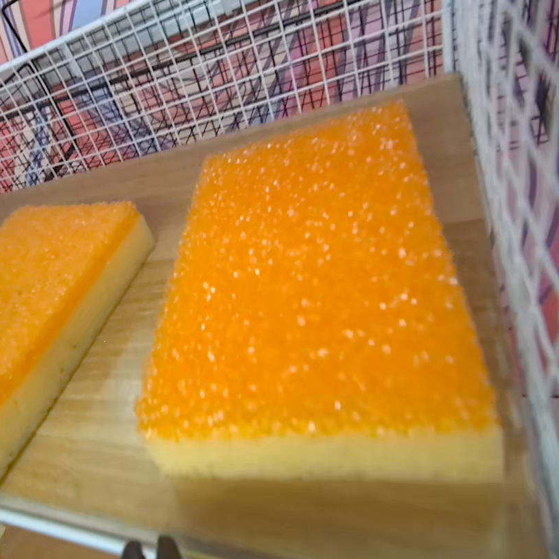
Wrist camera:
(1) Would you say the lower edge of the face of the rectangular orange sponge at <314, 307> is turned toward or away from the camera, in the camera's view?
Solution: toward
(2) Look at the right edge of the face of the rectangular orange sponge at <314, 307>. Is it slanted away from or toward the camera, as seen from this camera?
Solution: toward
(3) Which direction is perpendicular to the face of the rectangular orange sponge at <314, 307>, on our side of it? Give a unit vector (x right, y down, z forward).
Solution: x=-0.24, y=-0.73, z=-0.64
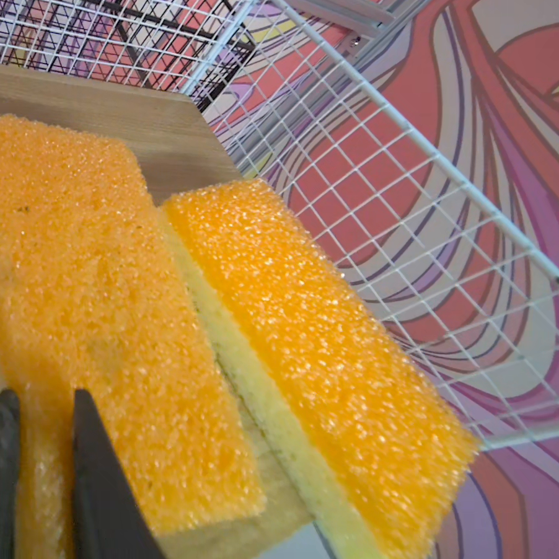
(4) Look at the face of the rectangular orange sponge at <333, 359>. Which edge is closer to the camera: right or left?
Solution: left
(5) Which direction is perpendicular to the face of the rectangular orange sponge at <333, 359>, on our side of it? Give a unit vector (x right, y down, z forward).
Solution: x=0.64, y=-0.49, z=-0.59
